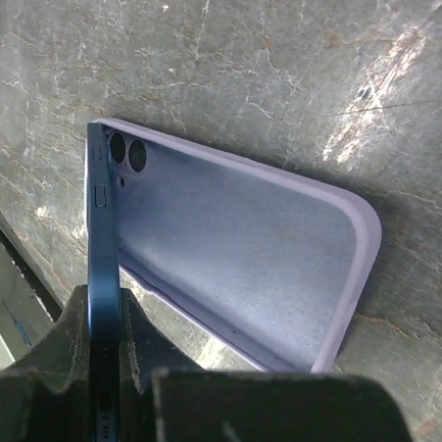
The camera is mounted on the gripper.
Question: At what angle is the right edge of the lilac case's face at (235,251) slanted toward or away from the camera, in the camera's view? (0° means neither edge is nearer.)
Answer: Toward by 36°

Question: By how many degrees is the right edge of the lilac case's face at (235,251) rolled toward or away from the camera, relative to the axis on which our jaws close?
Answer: Toward by 51°

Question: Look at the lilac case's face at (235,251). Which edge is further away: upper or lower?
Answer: Lower

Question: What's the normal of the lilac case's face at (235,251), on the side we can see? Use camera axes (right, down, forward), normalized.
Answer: [-0.60, 0.17, -0.78]

